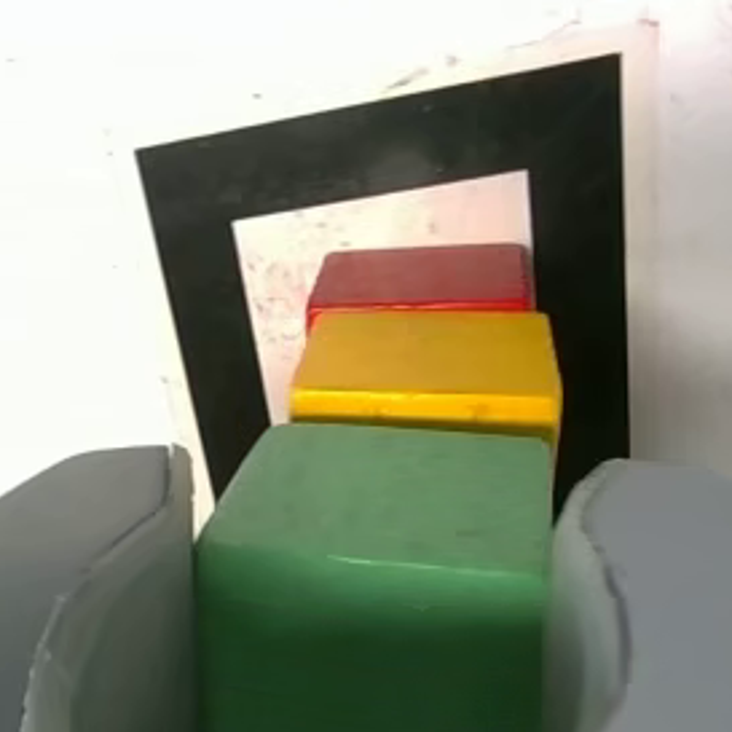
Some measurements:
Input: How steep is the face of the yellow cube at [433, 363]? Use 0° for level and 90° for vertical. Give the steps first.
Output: Normal (right, down, forward): (-0.01, -0.94, -0.35)
Up: (-0.07, 0.35, -0.94)
Result: 90 deg
